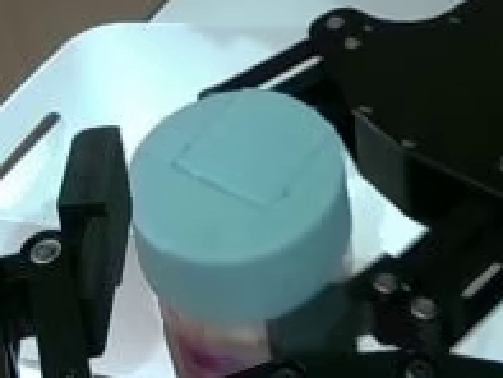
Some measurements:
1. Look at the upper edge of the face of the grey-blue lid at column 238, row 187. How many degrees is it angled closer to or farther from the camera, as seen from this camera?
43 degrees farther from the camera
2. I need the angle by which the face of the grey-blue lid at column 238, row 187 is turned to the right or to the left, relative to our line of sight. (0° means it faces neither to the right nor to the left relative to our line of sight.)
12 degrees to the left
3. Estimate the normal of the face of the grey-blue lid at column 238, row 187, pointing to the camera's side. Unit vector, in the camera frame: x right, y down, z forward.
(-0.14, -0.67, -0.73)
